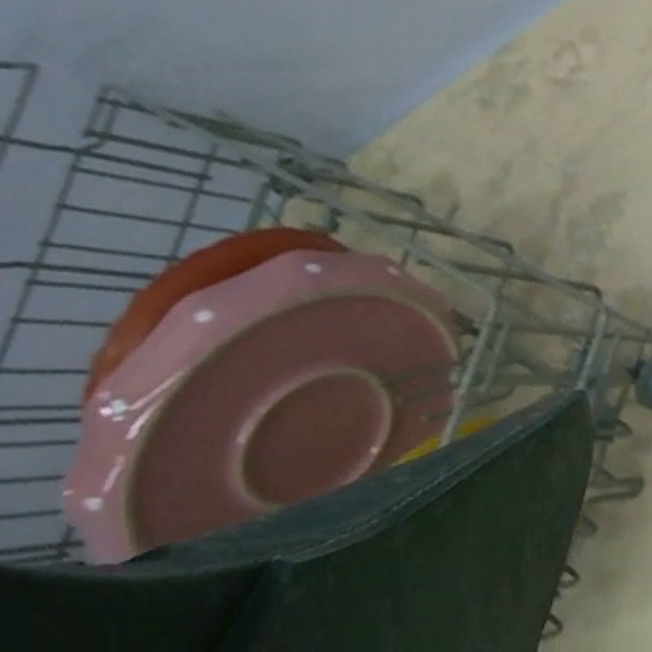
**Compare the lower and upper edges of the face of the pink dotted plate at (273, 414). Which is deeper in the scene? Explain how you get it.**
Normal (right, down, forward): [0.47, 0.36, -0.81]
Result: Lower.

